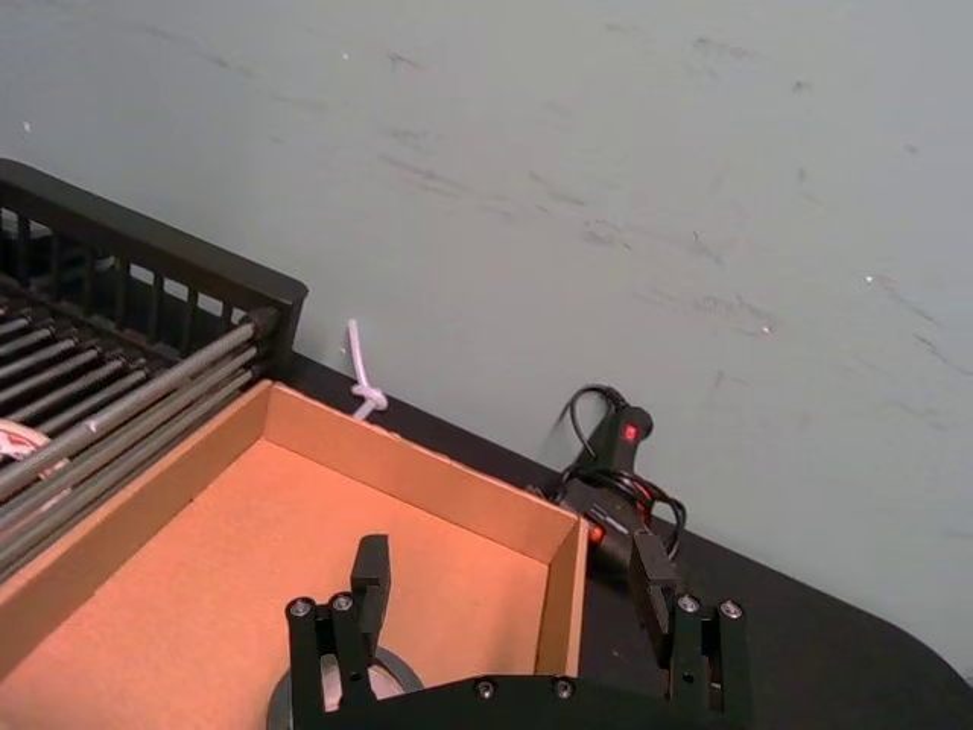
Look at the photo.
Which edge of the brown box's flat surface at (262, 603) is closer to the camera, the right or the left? Left.
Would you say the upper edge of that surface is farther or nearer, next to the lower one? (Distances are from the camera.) Farther.
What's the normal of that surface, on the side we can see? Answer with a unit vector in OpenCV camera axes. x=0.33, y=-0.83, z=-0.44
